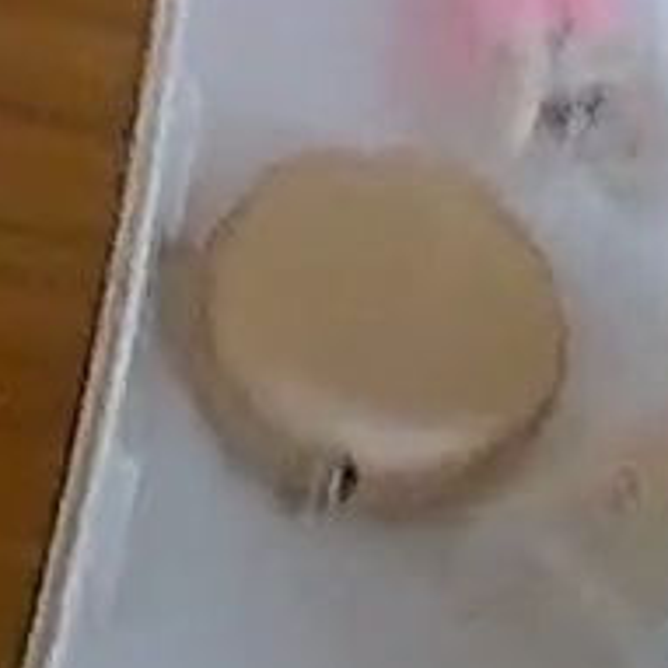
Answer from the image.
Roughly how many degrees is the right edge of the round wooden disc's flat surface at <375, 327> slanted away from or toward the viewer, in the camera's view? 15 deg away
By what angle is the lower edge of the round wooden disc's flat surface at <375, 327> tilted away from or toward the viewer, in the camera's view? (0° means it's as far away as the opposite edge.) 32 deg toward
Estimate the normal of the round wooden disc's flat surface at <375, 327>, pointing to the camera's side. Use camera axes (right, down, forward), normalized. (0.20, -0.52, -0.83)
